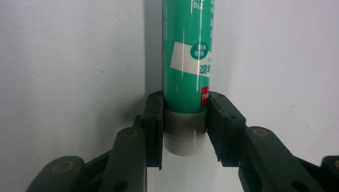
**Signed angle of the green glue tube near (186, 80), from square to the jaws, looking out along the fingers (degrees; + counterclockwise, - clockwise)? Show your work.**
Ends: upper (189, 0); lower (183, 155)
Axis, lower to upper (right, down, forward): x=0.01, y=-0.96, z=-0.27
Fingers: x=-0.01, y=-0.31, z=0.95
Result: 0

